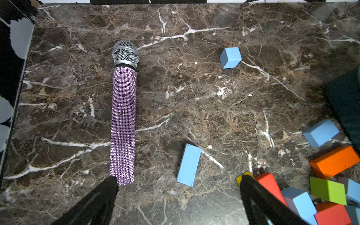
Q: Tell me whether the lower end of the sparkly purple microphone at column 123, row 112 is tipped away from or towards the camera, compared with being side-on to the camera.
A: towards
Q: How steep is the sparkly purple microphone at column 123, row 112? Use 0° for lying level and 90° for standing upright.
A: 3 deg
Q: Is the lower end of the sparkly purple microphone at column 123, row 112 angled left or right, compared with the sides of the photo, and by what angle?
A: left by 2 deg
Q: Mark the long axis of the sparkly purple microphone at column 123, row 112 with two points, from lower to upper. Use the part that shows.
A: column 121, row 185 and column 125, row 40
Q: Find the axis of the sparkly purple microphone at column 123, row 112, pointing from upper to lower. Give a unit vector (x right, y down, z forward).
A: (0.07, 0.98, -0.20)
